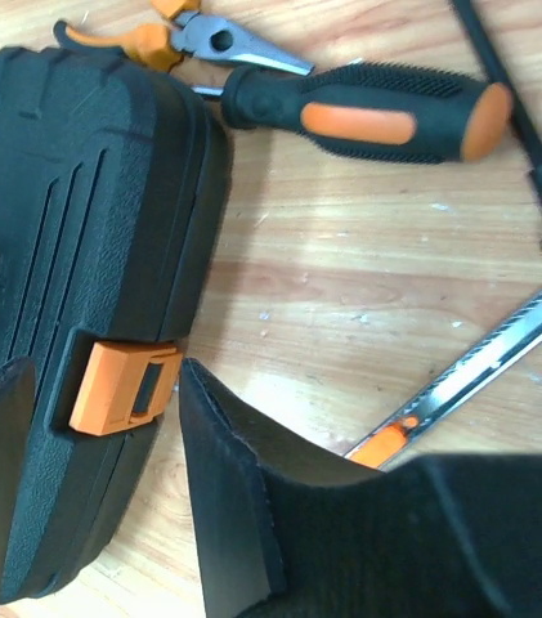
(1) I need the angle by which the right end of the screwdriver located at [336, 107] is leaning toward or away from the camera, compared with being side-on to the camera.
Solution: toward by 31 degrees
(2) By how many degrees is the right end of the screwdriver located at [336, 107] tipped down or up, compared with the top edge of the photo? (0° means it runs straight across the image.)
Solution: down by 7 degrees
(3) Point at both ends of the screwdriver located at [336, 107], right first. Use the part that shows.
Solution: [505, 129] and [193, 89]
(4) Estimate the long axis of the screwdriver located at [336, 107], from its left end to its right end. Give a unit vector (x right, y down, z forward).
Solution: (0.80, 0.38, -0.46)
